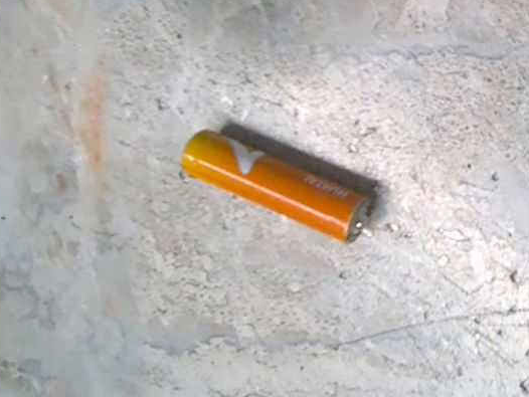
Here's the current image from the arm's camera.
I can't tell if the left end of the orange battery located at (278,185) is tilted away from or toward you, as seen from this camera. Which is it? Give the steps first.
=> Ends: left (186,144); right (362,224)
Axis, right to left (right, down, forward): [-0.81, -0.40, 0.43]
Result: Away.
